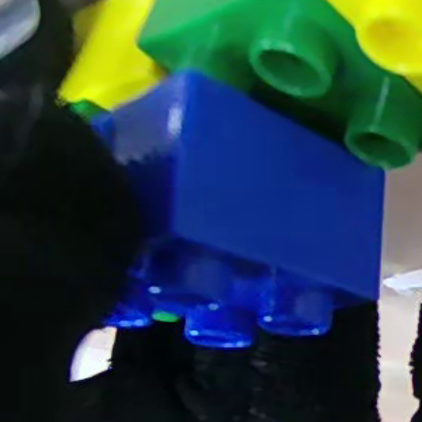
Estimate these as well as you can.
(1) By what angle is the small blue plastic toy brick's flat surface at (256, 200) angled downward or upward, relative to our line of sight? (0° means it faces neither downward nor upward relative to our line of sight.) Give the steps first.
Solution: Normal (right, down, forward): [0.51, -0.19, -0.84]
Result: 14° up.
